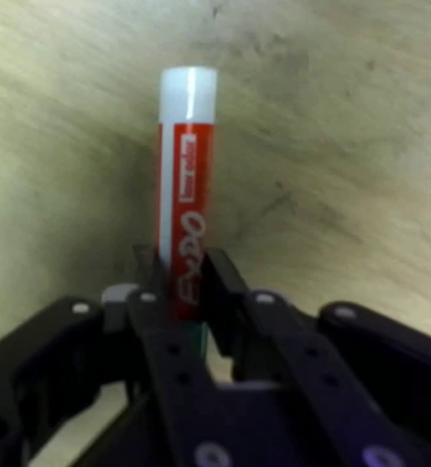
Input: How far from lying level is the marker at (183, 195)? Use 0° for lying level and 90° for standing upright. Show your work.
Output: Ends: upper (186, 67); lower (181, 318)
Axis, lower to upper (right, down, forward): x=0.03, y=-0.99, z=-0.15
Up: x=0.16, y=0.39, z=-0.91
Result: 14 degrees.
